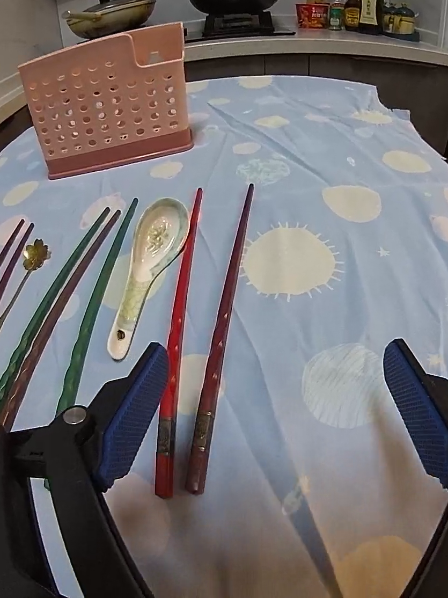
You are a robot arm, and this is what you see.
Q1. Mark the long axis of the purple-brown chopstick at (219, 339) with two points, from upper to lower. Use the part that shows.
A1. (252, 184) and (193, 494)

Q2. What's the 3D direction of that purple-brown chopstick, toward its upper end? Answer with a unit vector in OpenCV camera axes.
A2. (0.17, -0.77, 0.62)

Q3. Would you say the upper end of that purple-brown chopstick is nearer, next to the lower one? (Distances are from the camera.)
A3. no

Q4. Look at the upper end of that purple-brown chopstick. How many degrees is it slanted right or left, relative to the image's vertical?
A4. right by 11°

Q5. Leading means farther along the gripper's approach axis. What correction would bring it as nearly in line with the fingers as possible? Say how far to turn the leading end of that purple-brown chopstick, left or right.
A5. turn it left by 4°

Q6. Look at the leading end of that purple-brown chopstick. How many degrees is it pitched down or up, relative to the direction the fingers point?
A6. up by 29°

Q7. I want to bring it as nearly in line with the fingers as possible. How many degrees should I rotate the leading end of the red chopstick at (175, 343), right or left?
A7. turn it right by 5°

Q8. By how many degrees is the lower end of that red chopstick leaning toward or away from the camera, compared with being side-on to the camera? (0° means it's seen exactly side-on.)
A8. toward by 40°

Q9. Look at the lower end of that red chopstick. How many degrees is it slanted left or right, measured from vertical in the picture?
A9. left by 7°

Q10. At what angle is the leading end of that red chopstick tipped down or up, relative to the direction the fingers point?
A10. up by 29°

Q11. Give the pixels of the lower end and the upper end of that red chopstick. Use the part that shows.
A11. (164, 499) and (200, 188)

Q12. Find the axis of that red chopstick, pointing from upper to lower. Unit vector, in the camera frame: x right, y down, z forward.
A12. (-0.03, 0.77, -0.64)

